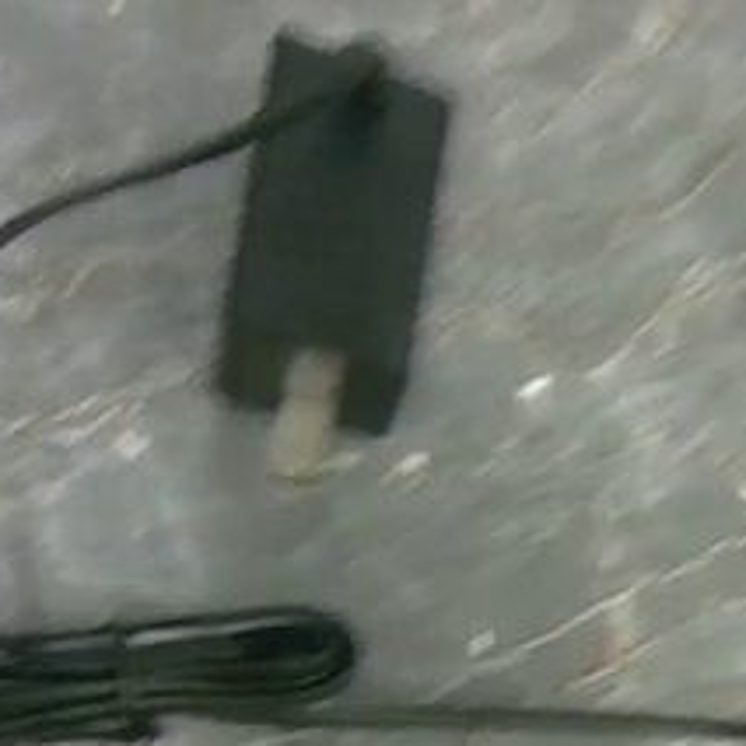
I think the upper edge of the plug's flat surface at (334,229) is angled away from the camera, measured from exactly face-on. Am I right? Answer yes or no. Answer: Yes.
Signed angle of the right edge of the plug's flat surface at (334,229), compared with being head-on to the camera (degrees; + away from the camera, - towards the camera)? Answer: 7
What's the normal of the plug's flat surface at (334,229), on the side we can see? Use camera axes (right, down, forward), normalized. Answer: x=0.12, y=-0.32, z=-0.94
